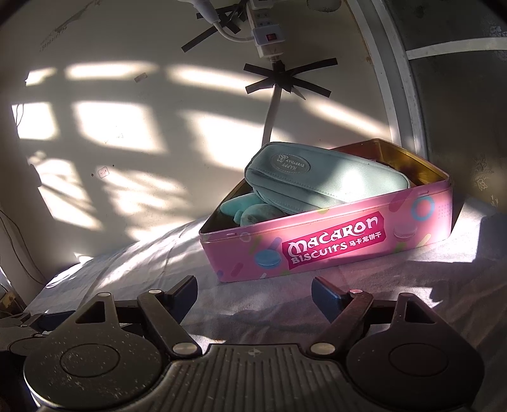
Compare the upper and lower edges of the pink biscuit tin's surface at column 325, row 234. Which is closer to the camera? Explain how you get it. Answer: Normal (right, down, forward): [-0.21, 0.39, -0.90]
Result: the upper edge
